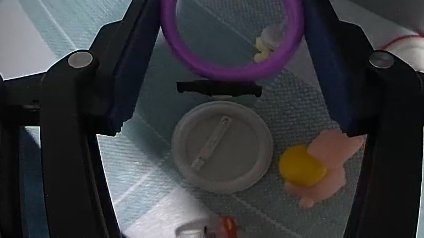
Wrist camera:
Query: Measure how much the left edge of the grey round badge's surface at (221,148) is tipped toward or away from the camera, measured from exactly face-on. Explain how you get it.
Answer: Normal (right, down, forward): [-0.19, 0.02, -0.98]
Result: Away by 10°.
